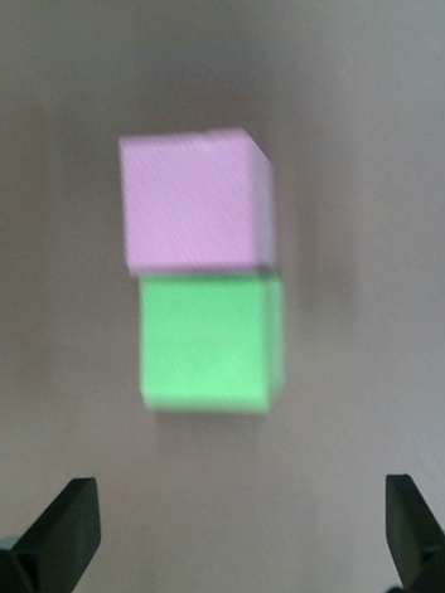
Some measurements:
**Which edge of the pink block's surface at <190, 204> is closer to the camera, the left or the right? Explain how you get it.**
Normal (right, down, forward): [-0.25, 0.05, -0.97]
Result: the right edge

